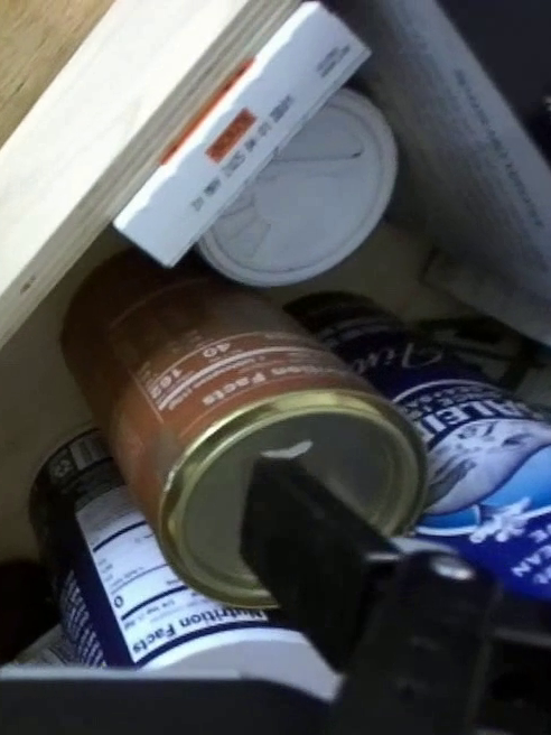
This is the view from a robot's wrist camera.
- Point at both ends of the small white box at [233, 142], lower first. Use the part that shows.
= [139, 247] and [342, 20]
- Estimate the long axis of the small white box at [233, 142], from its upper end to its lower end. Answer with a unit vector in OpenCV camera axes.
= x=-0.69, y=0.72, z=0.06
